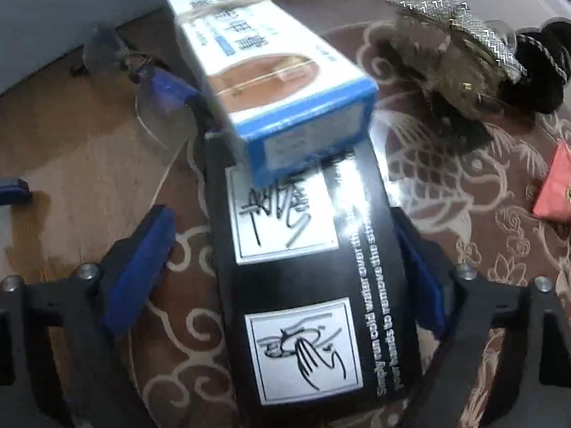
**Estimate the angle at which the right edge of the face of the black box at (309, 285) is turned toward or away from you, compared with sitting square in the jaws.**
Toward me by 6°.

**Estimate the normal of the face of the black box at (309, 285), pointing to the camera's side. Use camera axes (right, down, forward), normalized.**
x=-0.06, y=-0.25, z=-0.97

